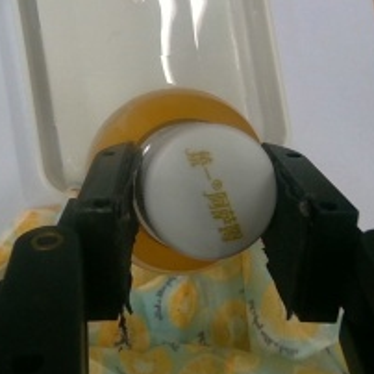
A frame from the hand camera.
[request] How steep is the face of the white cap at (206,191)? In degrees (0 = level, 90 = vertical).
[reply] 10°
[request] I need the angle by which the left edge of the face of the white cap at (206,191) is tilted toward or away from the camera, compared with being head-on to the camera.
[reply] Toward by 11°
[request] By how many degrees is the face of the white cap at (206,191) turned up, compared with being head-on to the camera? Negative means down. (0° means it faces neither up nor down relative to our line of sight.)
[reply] -1
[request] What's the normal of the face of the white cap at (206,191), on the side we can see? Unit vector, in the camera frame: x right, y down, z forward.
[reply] x=0.14, y=0.00, z=-0.99
